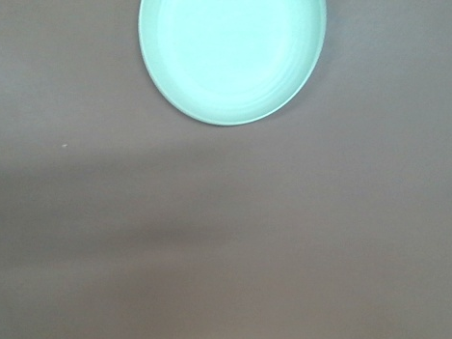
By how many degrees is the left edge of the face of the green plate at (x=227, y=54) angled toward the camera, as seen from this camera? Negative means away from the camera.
-1
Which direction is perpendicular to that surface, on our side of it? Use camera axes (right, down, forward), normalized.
x=-0.03, y=0.15, z=-0.99
